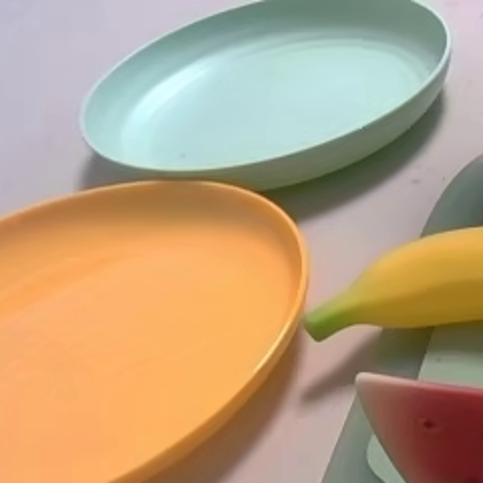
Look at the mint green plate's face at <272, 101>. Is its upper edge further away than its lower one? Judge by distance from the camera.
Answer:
Yes
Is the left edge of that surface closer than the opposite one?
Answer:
No
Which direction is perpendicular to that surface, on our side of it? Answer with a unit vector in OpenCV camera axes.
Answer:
x=-0.37, y=-0.77, z=-0.52
